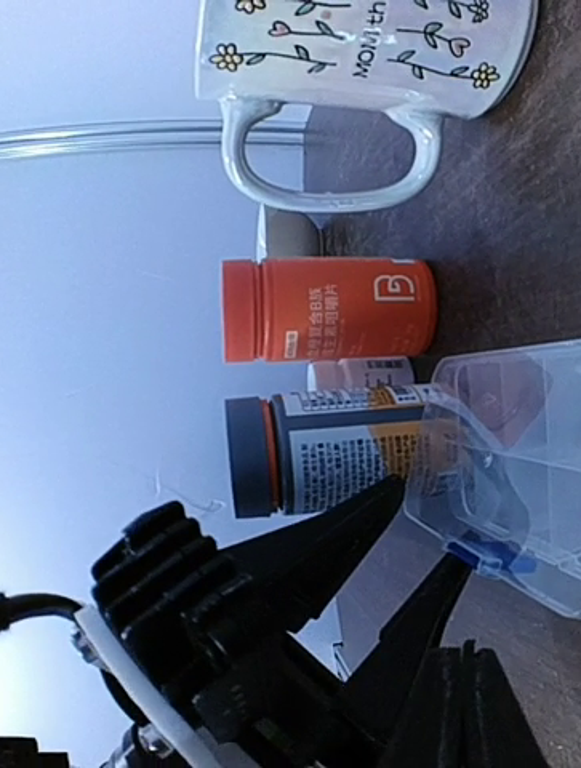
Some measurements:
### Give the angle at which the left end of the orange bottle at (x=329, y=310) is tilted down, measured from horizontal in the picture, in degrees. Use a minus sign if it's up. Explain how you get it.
Ends: left (x=223, y=314); right (x=436, y=309)
Result: 1

